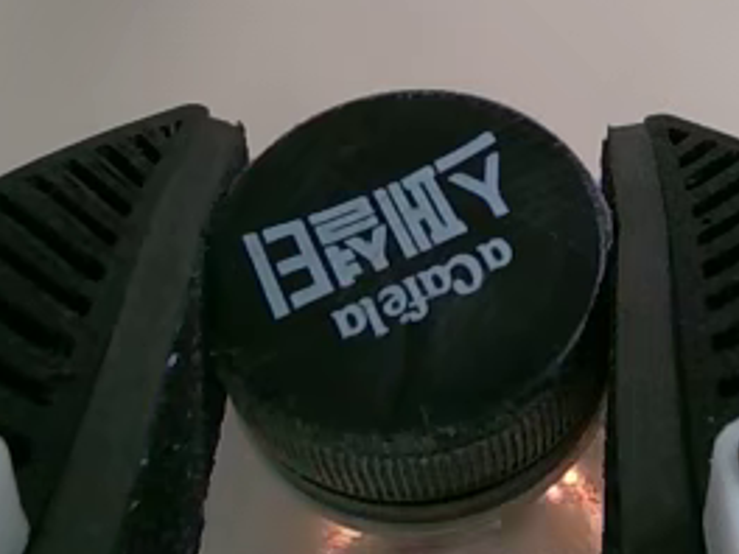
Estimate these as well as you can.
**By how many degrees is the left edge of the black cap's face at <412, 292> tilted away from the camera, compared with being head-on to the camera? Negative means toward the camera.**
7

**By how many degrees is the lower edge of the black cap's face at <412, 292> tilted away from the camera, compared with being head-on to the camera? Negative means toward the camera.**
-26

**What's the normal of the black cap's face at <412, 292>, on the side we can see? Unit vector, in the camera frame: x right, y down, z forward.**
(-0.14, -0.45, -0.88)

